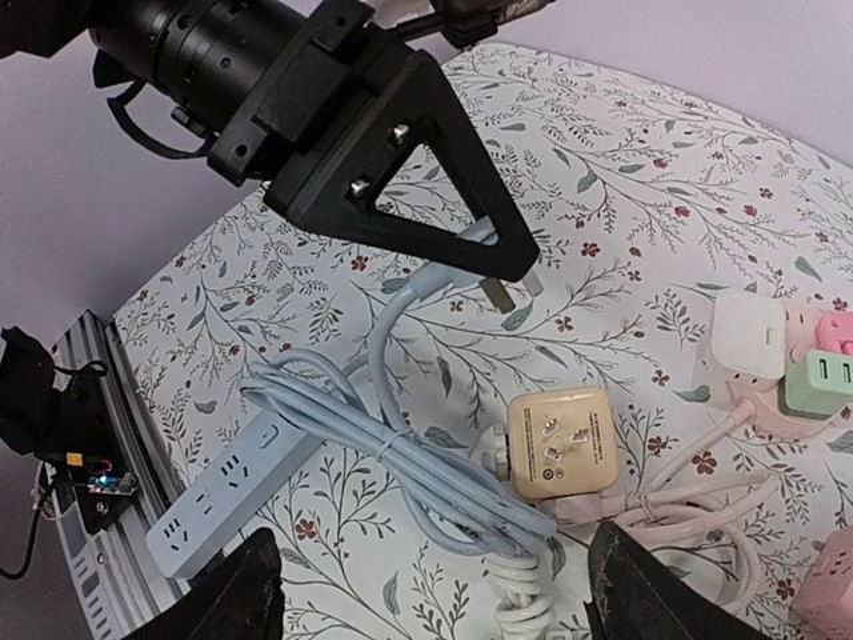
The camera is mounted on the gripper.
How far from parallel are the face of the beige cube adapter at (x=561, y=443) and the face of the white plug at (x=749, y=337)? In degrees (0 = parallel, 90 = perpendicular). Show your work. Normal (right, down, forward): [-0.23, -0.41, -0.88]
Other normal: [-0.22, -0.57, -0.79]
Result: 10 degrees
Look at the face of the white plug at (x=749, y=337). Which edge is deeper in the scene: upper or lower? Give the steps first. Normal (right, down, forward): [-0.22, -0.57, -0.79]
Result: the upper edge
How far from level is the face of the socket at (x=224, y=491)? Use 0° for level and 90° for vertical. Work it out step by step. Normal (right, down, forward): [-0.20, -0.56, -0.80]
Up: [-0.22, -0.56, -0.80]
Result: 1 degree
